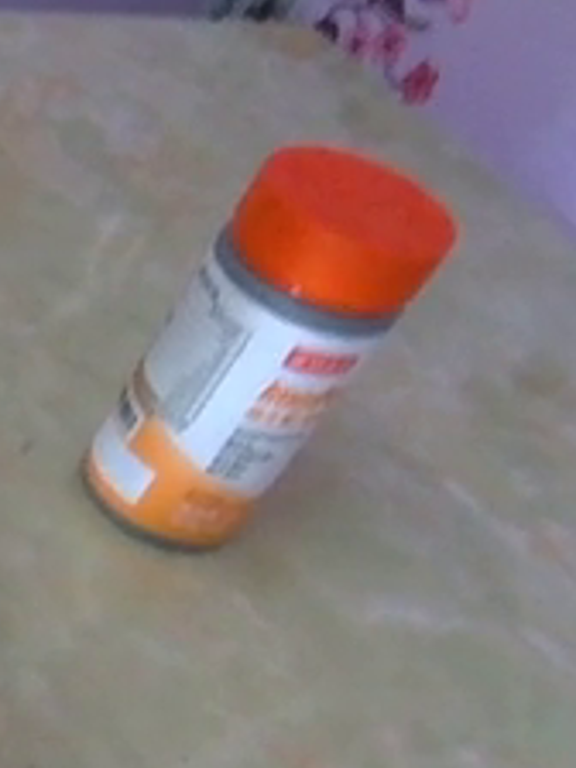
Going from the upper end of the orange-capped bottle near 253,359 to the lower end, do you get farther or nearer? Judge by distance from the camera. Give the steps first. Ends: lower 137,532; upper 384,165
Axis, upper to lower (right, down, forward): (-0.47, 0.77, 0.43)
Result: farther
